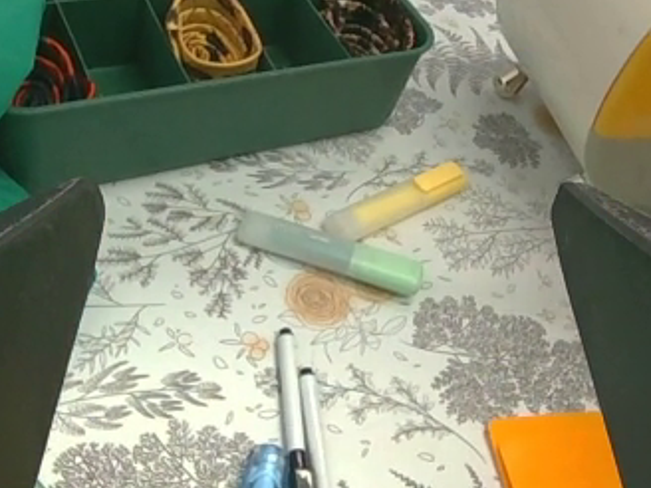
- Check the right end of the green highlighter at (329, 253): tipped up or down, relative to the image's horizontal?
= down
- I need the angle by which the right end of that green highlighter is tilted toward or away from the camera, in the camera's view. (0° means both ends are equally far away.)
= 0 deg
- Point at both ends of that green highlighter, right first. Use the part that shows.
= (422, 281) and (237, 225)
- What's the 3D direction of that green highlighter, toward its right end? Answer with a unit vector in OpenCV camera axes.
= x=0.96, y=0.29, z=-0.02
